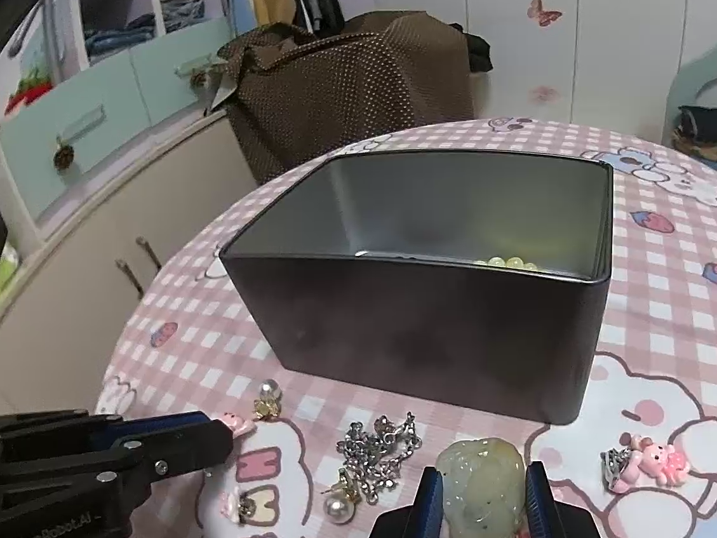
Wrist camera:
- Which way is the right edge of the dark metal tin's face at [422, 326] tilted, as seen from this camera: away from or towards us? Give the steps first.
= Normal (right, down, forward): x=-0.46, y=0.59, z=-0.66
Result: towards
